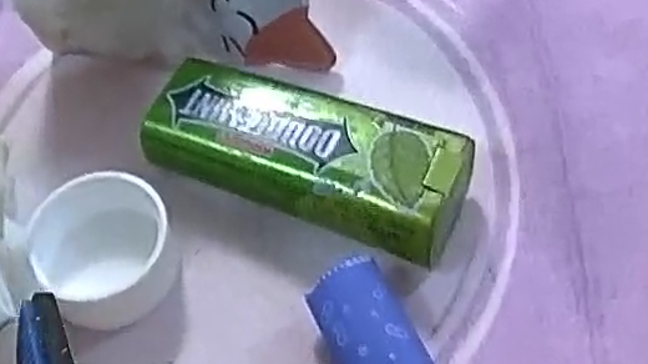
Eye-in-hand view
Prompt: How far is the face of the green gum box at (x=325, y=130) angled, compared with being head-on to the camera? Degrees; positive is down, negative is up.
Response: -36

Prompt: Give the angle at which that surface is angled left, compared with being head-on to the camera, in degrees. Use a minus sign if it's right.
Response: 9

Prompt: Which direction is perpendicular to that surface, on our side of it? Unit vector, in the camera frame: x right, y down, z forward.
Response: x=-0.12, y=-0.53, z=-0.84

